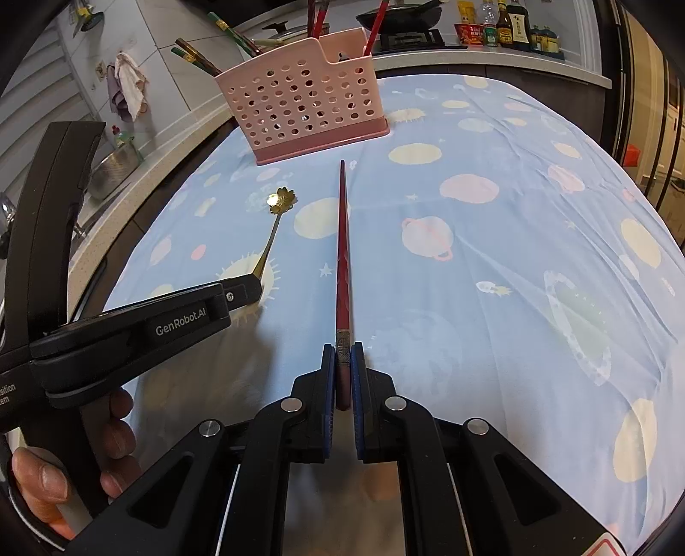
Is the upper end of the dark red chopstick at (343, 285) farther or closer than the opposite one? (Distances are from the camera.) Farther.
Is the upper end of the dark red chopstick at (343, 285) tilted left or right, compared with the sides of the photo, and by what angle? 0°.
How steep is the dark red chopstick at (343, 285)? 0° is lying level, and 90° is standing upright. 2°.
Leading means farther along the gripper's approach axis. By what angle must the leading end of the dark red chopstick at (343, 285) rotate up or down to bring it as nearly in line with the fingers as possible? Turn it 37° down.
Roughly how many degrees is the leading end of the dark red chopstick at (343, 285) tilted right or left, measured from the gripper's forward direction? 0°.
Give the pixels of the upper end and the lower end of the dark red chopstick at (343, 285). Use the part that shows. (342, 160) and (343, 410)
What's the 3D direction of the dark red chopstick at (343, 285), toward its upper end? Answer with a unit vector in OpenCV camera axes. (0.00, -0.76, 0.65)
